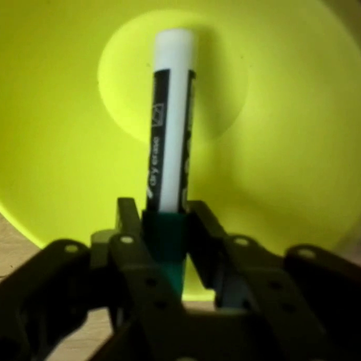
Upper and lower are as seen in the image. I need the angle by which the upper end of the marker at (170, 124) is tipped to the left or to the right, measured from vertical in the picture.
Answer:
3 degrees to the right
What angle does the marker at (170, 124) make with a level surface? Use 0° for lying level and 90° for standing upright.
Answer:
37 degrees
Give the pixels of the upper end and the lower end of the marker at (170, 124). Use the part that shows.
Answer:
(176, 29) and (165, 212)
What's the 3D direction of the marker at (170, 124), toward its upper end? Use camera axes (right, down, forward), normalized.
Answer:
x=0.06, y=-1.00, z=-0.01
